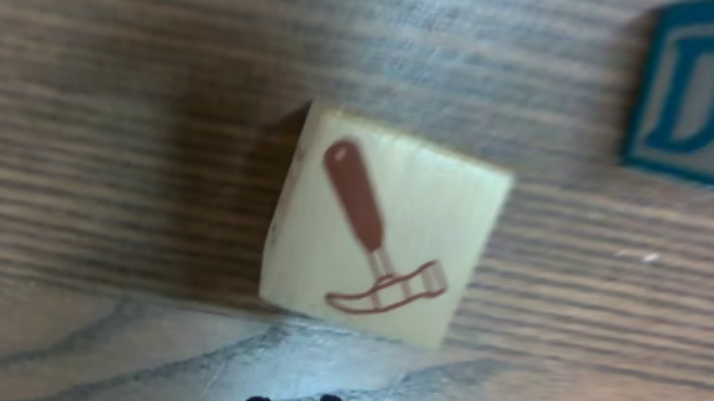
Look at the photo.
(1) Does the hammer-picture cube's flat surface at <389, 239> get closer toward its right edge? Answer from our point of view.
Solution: no
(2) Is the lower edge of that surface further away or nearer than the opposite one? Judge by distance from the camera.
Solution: further away
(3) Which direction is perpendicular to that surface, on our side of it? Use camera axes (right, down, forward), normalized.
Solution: x=0.11, y=0.20, z=-0.97
